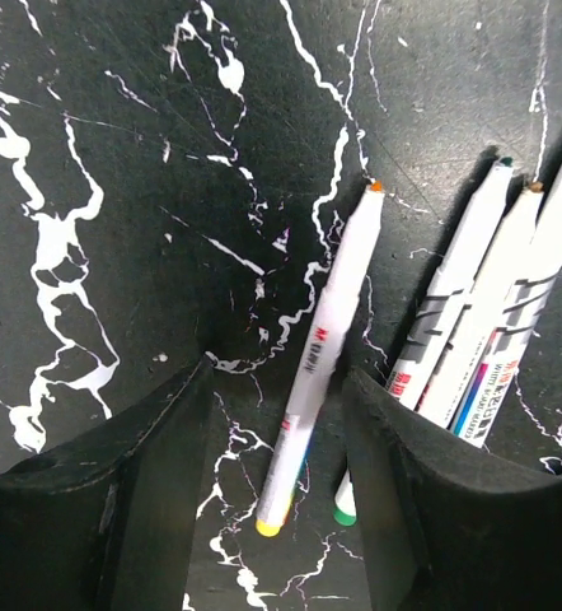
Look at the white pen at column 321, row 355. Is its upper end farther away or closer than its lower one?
closer

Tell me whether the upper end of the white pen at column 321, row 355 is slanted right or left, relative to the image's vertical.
right

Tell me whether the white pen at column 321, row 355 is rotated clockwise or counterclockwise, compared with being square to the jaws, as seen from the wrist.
clockwise

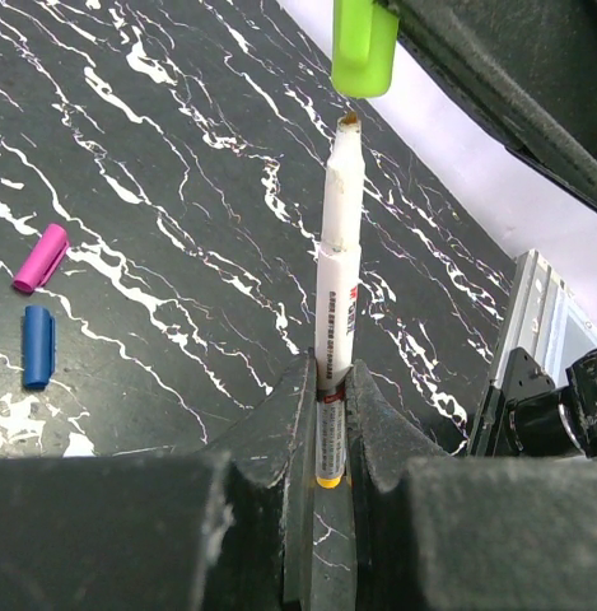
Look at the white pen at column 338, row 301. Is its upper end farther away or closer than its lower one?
closer

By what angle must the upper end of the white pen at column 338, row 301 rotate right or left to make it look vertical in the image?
turn it left by 4°

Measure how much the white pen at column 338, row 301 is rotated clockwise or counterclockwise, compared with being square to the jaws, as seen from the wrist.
clockwise by 3°

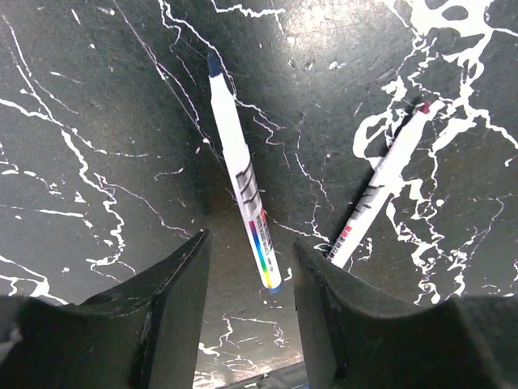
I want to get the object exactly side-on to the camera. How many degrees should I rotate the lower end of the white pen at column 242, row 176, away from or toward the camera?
turn it toward the camera by 41°

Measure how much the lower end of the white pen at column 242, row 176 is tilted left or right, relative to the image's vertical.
right by 15°

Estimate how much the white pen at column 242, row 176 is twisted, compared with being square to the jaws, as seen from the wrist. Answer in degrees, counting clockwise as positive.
-11

